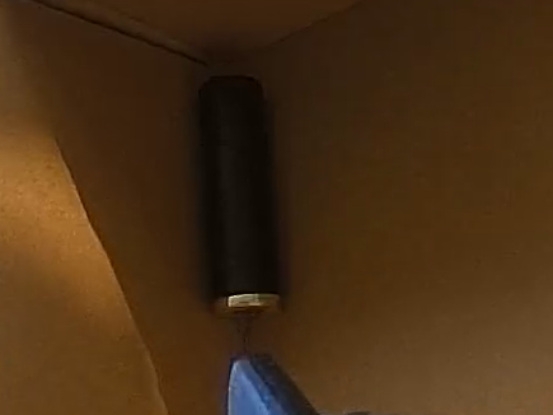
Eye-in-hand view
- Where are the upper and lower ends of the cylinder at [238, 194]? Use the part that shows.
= [227, 75] and [248, 312]
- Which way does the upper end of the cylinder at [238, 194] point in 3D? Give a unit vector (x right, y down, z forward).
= [-0.10, -0.93, 0.34]
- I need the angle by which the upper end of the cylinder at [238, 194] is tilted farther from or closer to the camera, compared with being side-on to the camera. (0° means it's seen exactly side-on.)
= 21° farther
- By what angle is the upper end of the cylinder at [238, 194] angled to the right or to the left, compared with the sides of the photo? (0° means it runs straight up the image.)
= 5° left
